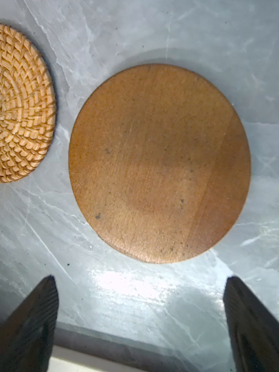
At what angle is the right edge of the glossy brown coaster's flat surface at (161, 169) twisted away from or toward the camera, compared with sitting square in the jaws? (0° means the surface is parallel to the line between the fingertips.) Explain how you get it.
Normal (right, down, forward): x=-0.29, y=0.25, z=-0.92
Line between the fingertips: x=1.00, y=0.01, z=-0.03
Result: Toward by 15°
